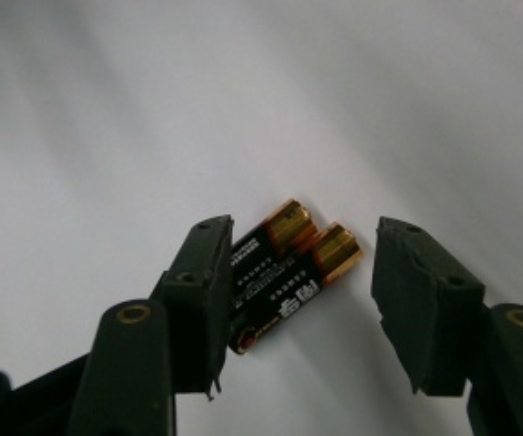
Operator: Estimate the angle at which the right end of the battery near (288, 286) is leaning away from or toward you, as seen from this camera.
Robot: 2° away from me
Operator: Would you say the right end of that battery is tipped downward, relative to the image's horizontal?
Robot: no
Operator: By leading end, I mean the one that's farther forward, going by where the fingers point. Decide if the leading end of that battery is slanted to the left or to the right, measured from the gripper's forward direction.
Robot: to the right
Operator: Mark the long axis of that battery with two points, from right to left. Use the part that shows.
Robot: (352, 236) and (223, 337)
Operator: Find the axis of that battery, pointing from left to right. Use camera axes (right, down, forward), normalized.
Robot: [0.79, -0.60, 0.08]
